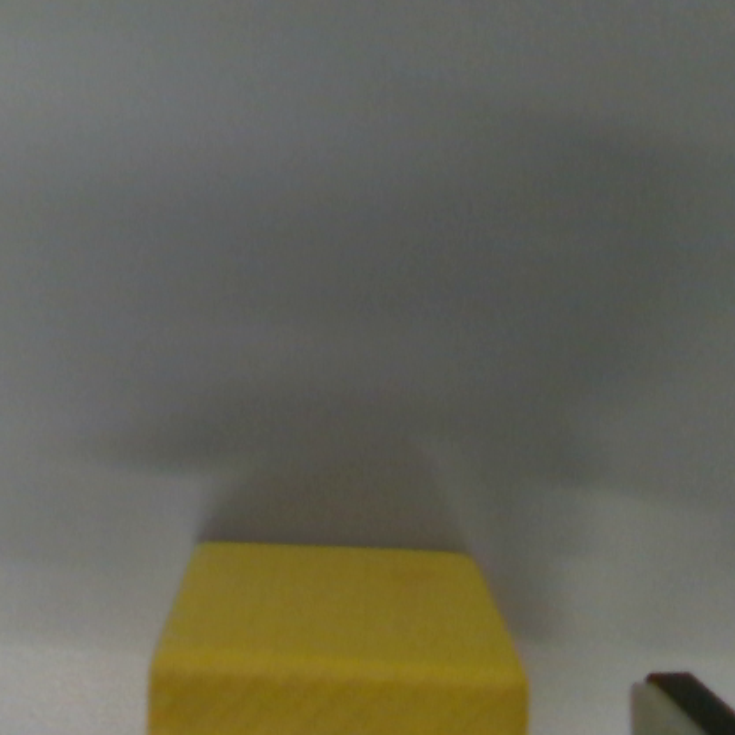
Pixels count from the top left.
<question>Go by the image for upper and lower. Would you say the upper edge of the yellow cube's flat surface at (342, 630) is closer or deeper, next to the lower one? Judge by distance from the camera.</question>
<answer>deeper</answer>
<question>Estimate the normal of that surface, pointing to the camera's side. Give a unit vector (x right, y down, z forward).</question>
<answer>(0.06, -0.99, -0.16)</answer>
